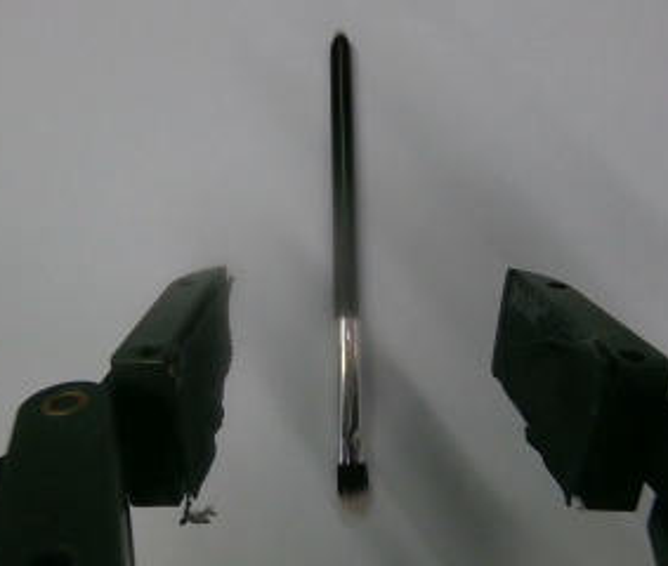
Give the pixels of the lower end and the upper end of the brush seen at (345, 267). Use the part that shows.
(350, 496) and (340, 34)
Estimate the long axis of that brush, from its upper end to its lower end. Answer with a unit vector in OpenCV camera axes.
(0.02, 0.97, -0.24)
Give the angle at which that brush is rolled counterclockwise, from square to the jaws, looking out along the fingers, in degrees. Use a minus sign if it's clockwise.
1
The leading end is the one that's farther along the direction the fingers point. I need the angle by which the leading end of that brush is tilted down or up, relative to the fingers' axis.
Up by 58°
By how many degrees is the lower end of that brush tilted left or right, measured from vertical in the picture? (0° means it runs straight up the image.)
Right by 1°
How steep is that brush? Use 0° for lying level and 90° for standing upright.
1°
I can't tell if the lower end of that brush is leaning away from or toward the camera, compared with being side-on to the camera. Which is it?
Toward the camera
